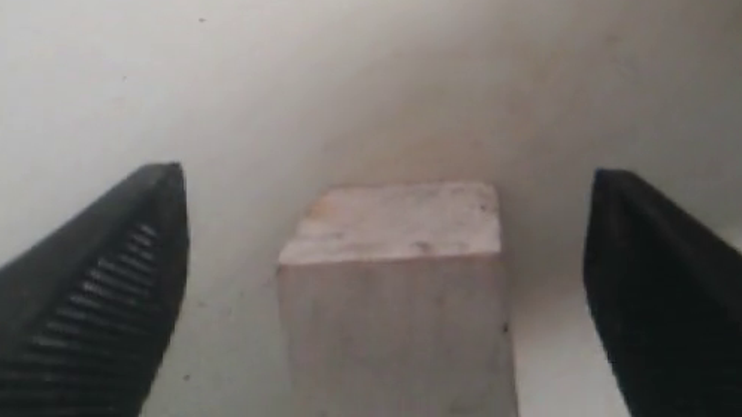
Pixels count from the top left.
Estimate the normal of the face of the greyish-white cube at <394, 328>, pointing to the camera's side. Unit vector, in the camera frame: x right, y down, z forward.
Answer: x=-0.14, y=0.34, z=-0.93
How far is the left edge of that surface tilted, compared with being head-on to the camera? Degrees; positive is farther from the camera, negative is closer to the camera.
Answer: 7
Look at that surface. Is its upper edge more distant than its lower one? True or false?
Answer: False.
